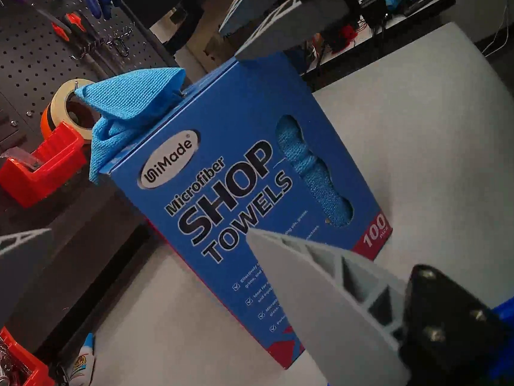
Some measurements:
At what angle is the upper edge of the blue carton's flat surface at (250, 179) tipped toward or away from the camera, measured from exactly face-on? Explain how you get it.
Normal (right, down, forward): [0.54, 0.11, -0.83]
Result: toward by 5°
